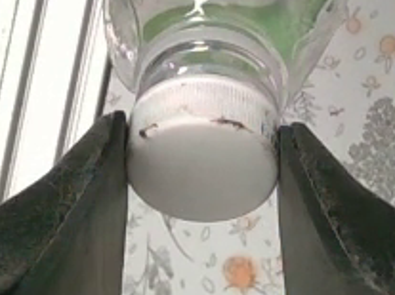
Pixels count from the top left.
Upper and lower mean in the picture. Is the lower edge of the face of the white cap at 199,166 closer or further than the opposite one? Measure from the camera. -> further
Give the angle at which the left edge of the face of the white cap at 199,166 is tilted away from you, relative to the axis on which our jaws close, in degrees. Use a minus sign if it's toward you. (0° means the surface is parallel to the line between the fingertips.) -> 0
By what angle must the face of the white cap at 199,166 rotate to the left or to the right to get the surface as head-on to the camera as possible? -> turn it right by 2°
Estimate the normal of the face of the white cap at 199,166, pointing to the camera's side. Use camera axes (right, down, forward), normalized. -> (-0.02, 0.66, -0.75)
